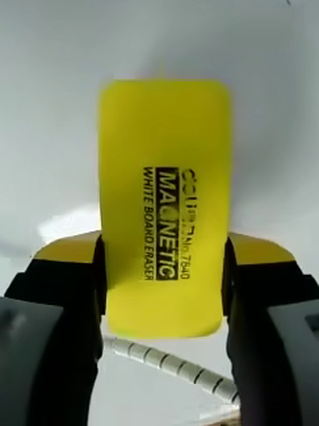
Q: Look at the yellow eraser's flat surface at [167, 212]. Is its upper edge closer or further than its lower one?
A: closer
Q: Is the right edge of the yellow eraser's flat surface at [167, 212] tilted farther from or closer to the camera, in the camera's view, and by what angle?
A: farther by 1 degree
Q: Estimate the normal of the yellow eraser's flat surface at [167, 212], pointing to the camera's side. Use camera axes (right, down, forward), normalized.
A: [-0.01, 0.23, -0.97]
